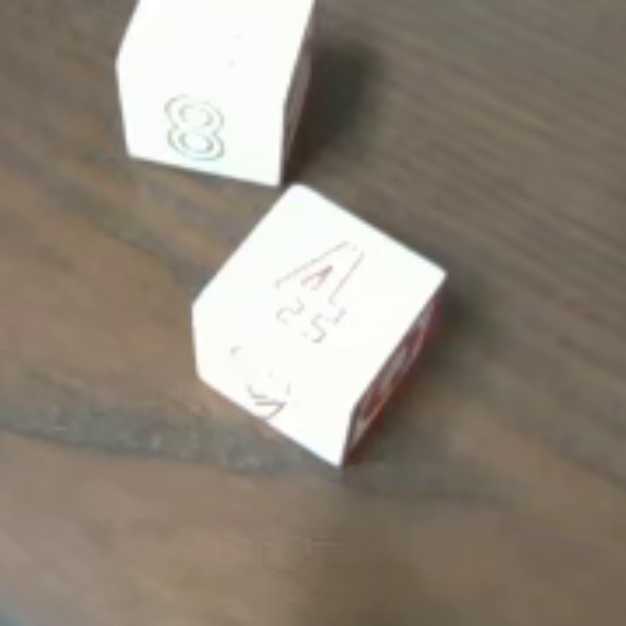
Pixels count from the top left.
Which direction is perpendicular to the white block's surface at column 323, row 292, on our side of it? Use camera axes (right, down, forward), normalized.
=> [0.06, -0.42, -0.91]
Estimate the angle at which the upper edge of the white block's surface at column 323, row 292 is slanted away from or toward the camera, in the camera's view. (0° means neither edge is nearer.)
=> 26 degrees away
